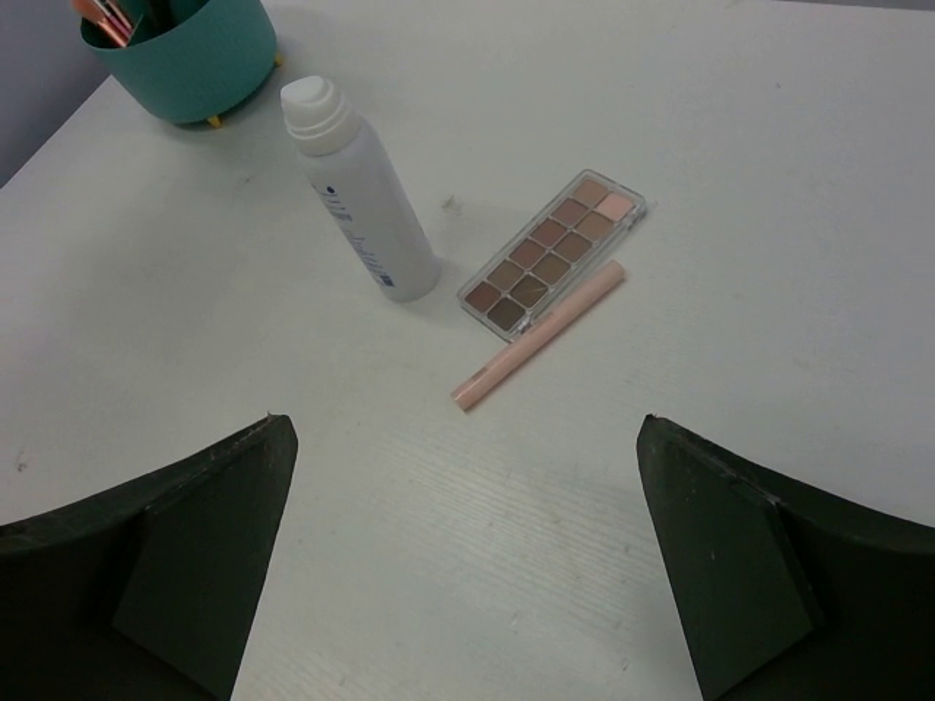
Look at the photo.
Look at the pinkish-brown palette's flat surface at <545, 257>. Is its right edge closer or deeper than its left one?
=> closer
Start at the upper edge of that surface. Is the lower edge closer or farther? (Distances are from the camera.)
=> closer
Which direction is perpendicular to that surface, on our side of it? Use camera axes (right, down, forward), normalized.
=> [-0.23, -0.47, -0.85]
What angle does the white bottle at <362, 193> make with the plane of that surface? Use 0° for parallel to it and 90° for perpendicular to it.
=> 87°
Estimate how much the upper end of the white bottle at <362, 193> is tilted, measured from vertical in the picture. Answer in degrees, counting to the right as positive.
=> -31
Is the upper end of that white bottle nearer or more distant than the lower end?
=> nearer
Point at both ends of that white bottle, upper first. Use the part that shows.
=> <295, 80> and <423, 295>
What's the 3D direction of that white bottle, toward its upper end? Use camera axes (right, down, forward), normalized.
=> [-0.27, -0.48, -0.83]
